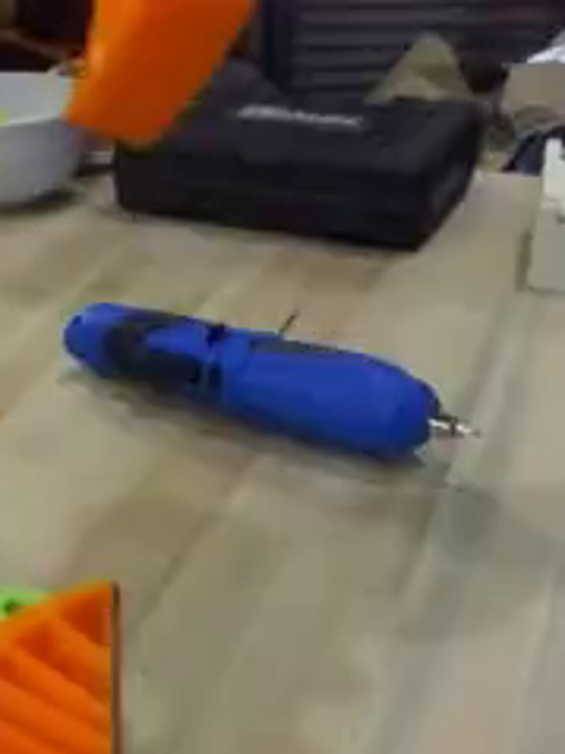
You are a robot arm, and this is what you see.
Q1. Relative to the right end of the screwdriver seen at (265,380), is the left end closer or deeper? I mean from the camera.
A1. deeper

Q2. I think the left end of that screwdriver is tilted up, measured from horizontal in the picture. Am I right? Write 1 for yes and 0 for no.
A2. 1

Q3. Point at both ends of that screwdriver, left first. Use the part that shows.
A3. (65,329) and (472,433)

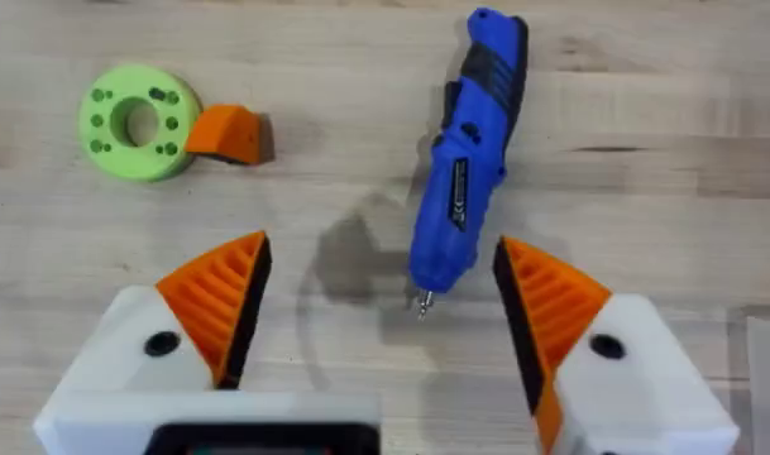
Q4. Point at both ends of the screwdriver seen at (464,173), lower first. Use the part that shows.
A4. (422,318) and (511,13)

